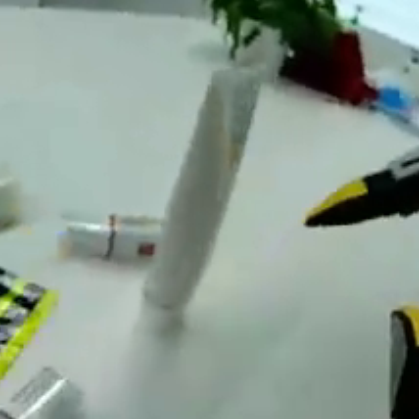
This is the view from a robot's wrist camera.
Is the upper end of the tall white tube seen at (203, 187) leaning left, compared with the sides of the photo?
No
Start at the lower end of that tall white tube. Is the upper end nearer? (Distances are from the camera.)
Yes
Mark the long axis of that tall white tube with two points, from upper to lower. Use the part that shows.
(240, 64) and (164, 310)
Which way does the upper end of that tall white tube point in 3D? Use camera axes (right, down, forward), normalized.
[0.26, -0.81, -0.52]
